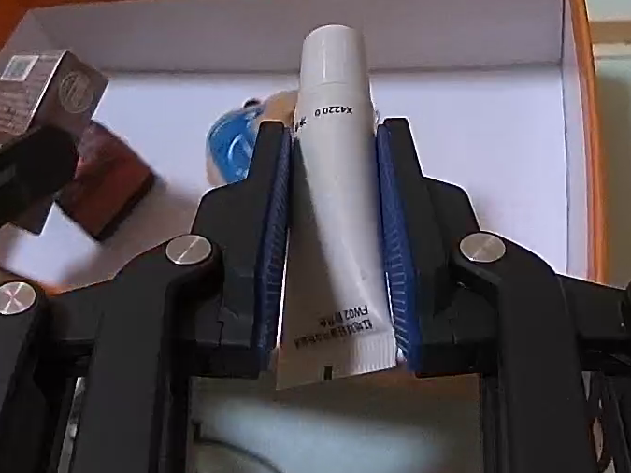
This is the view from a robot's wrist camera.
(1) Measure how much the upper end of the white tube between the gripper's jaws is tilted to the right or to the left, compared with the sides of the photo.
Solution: 0°
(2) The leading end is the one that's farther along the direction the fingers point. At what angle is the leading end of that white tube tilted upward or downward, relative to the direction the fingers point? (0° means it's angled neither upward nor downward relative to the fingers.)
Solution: 31° up
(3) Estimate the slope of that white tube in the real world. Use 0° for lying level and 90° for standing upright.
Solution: 3°
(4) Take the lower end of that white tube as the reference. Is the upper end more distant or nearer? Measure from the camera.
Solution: more distant
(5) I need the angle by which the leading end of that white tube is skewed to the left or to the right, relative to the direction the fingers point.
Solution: 0°
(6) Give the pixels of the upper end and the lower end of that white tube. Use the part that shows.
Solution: (335, 25) and (335, 388)
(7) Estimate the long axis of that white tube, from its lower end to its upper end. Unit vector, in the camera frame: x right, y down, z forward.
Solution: (0.02, -0.94, 0.34)
